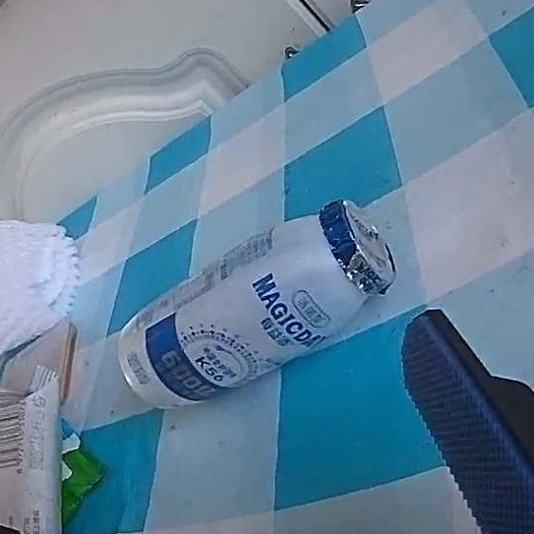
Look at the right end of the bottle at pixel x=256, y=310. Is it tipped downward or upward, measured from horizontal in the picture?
Up.
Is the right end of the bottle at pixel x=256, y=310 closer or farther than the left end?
Closer.
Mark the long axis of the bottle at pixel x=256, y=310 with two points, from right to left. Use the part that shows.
x=381, y=232 and x=126, y=382
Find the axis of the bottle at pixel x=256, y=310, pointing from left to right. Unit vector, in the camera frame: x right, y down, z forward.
(0.81, -0.51, -0.30)
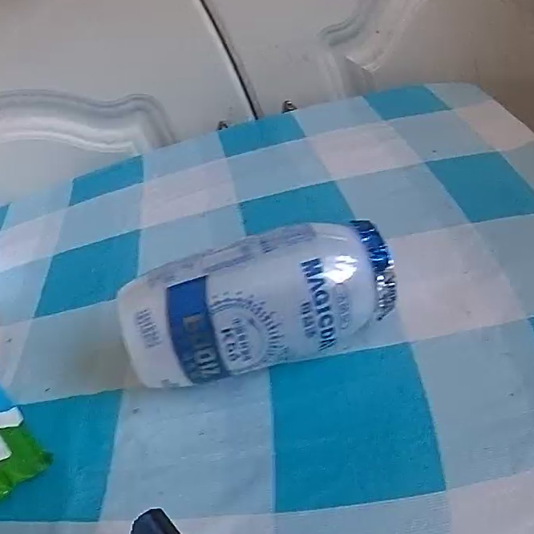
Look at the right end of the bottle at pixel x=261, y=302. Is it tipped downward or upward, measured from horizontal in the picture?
Up.
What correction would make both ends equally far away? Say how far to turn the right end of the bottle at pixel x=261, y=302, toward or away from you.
Turn it toward me by 7°.
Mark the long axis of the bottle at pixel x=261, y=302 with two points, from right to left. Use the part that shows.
x=390, y=253 and x=127, y=350
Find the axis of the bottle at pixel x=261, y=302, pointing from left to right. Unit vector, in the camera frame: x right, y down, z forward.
(0.93, -0.35, 0.14)
